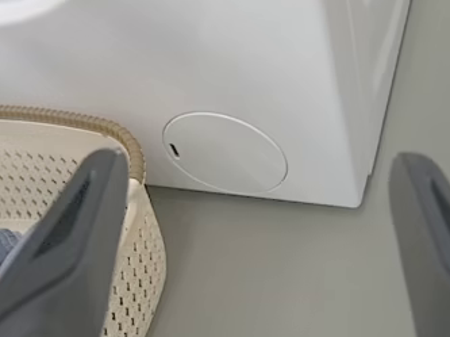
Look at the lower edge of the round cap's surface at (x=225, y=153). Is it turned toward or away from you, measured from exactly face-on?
away
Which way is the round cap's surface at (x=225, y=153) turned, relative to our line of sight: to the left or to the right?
left
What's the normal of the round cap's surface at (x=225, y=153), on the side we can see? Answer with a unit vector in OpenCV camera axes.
(-0.31, 0.77, -0.55)
